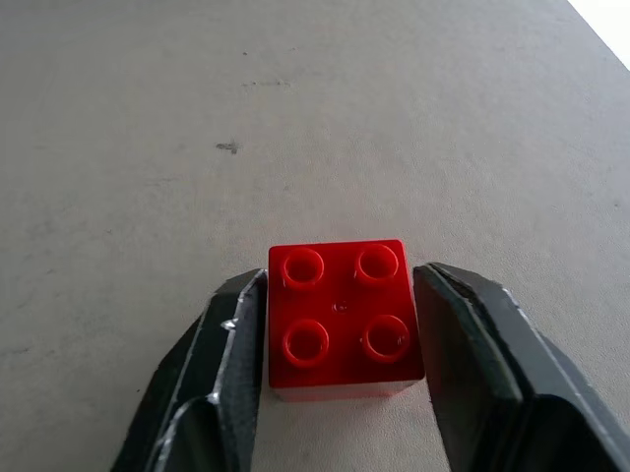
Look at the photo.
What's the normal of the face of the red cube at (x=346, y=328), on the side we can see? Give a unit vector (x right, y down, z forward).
x=-0.02, y=-0.34, z=-0.94
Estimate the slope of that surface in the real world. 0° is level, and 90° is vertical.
8 degrees
